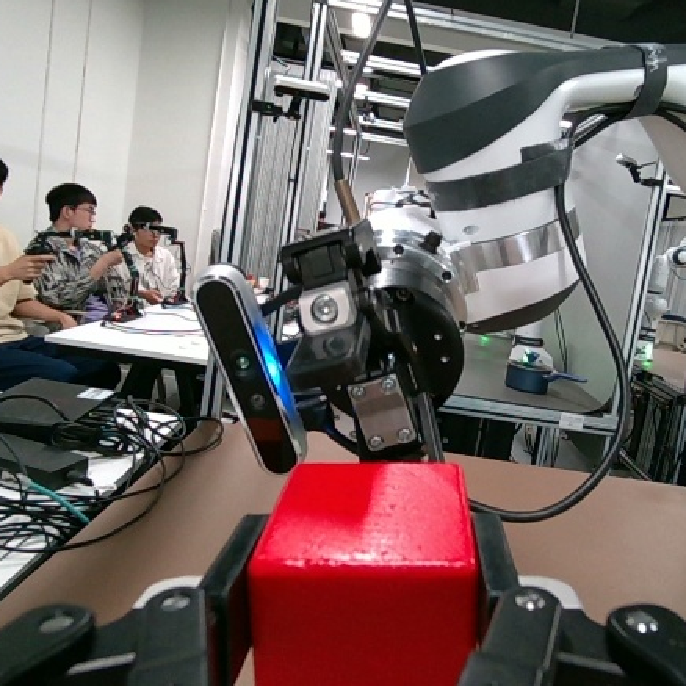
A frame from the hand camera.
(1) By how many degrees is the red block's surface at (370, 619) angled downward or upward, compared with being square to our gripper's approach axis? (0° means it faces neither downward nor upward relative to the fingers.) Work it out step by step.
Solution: Normal (right, down, forward): [-0.14, 0.18, -0.97]
Fingers: [0.11, -0.13, 0.99]
Result: 3° downward
